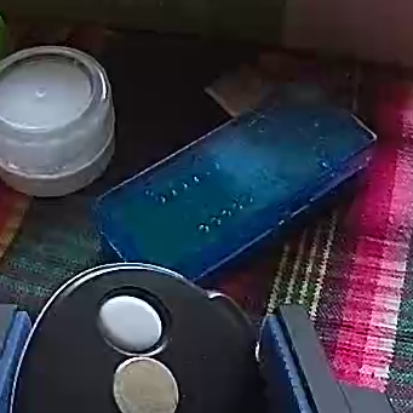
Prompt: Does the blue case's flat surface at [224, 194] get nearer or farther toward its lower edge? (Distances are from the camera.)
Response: nearer

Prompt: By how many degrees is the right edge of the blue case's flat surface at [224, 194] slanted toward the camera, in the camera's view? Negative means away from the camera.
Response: 0

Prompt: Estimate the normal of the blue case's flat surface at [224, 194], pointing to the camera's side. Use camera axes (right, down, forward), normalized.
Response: x=-0.01, y=-0.49, z=-0.87

